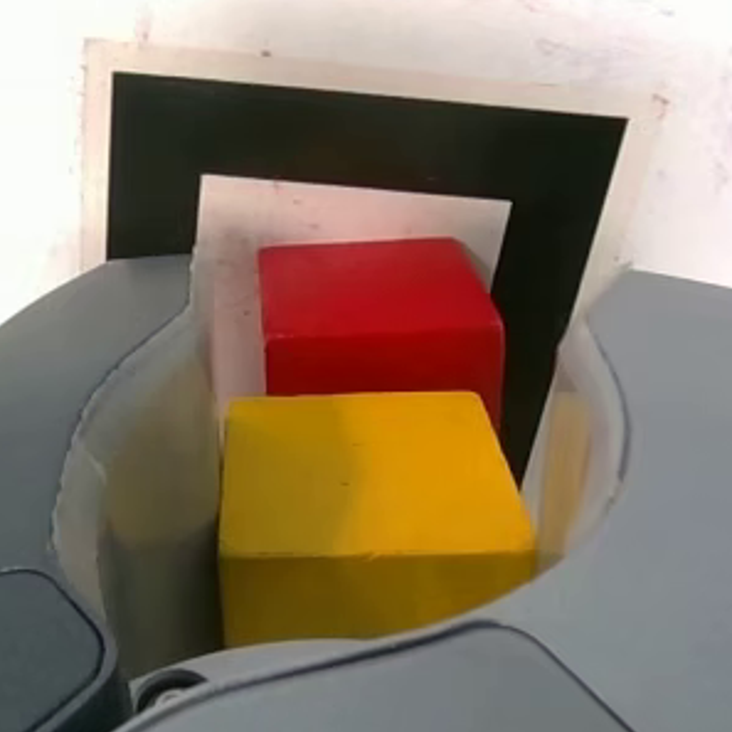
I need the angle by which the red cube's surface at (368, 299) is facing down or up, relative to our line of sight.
Up by 63 degrees
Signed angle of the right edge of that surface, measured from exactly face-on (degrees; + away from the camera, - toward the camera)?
1
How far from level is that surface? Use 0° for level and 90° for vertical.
88 degrees
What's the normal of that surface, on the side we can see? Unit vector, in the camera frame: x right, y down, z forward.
(0.02, -0.86, -0.51)
